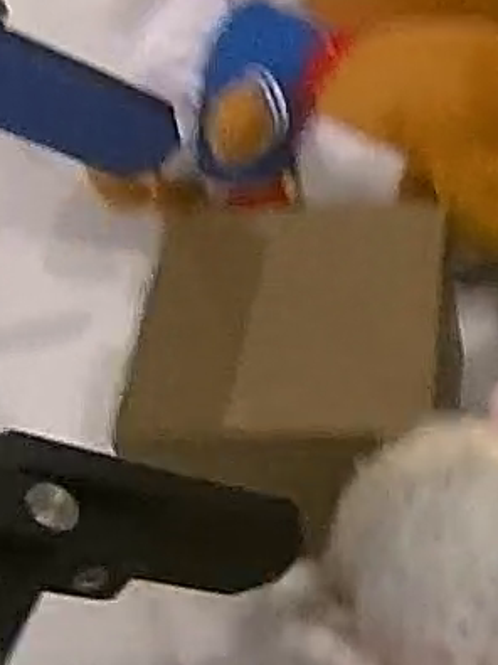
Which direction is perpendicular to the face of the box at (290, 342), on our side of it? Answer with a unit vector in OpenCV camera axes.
x=-0.18, y=-0.67, z=-0.72
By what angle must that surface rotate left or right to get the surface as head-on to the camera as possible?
Turn it 12 degrees right
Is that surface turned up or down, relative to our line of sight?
Up
